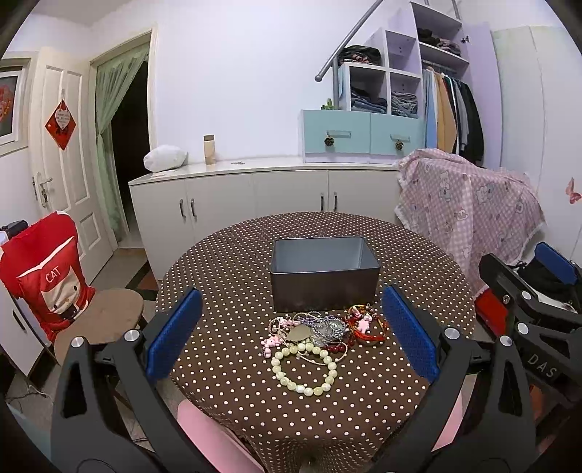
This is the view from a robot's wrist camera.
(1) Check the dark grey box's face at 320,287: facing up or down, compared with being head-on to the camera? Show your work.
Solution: Normal (right, down, forward): (0.01, 0.43, -0.90)
Result: down
